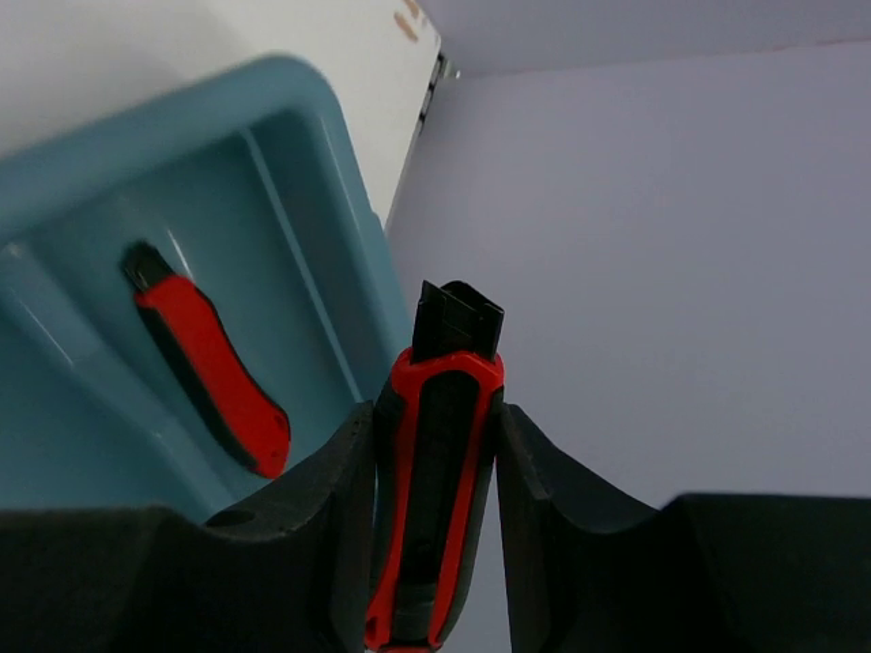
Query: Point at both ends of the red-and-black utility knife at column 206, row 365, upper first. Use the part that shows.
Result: column 131, row 246 and column 278, row 475
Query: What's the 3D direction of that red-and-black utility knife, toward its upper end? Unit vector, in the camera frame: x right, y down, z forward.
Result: x=-0.38, y=-0.85, z=-0.36
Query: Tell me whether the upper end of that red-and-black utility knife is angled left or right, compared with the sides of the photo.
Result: Left.
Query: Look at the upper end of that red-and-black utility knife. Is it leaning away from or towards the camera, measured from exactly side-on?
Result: Towards.
